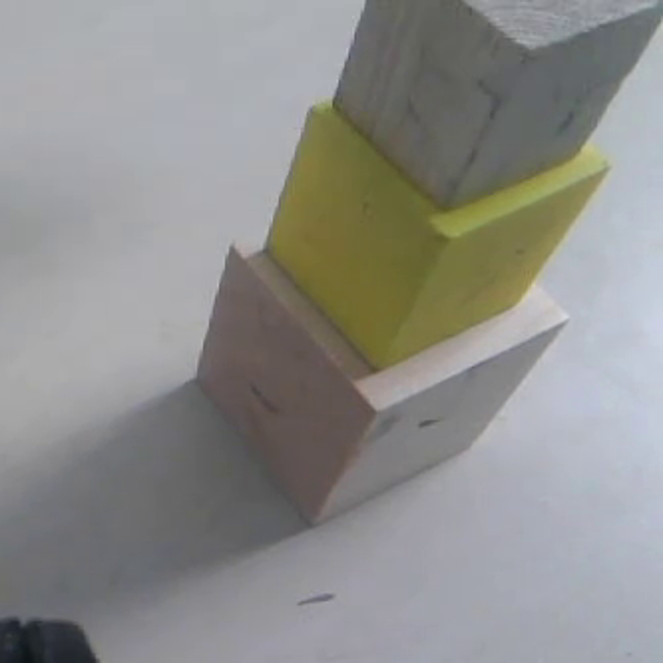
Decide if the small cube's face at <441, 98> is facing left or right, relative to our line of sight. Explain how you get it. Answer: Normal (right, down, forward): [-0.73, 0.36, -0.58]
Result: left
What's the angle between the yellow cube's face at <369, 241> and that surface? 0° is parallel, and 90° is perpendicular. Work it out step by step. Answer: Normal (right, down, forward): [-0.74, 0.35, -0.58]
Other normal: [-0.73, 0.36, -0.58]
Result: 1 degree
